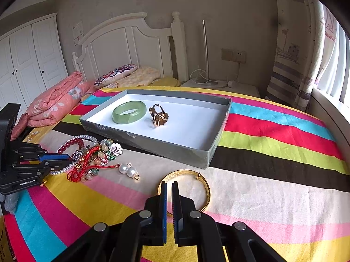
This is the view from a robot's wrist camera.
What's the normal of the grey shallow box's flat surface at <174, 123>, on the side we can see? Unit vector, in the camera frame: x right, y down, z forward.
(-0.09, -0.81, -0.58)
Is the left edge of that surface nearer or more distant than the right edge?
more distant
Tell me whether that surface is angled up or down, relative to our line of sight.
up
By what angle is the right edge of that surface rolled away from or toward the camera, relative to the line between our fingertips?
7° toward
